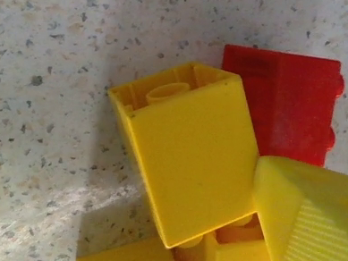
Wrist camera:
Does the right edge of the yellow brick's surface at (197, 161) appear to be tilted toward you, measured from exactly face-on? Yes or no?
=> No.
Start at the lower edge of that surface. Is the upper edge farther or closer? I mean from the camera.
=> Closer.
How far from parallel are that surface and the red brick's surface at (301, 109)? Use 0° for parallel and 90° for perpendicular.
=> 3 degrees.
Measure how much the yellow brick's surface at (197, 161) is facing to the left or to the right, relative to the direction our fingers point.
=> 9 degrees to the right.
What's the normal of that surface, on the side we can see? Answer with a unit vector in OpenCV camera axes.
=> [0.28, 0.30, -0.91]
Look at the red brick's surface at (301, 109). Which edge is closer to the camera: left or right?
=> The left edge.
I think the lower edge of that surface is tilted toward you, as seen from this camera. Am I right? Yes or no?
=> No.
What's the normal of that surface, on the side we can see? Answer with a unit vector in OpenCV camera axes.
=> [0.32, 0.30, -0.90]
